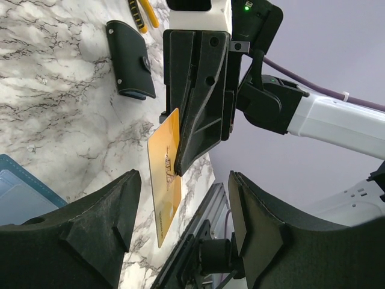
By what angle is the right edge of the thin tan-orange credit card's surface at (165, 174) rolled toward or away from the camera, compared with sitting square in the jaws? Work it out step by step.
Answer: Normal (right, down, forward): (0.97, 0.09, -0.22)
Line between the fingertips: (1.00, 0.00, -0.01)
Result: away from the camera by 77 degrees
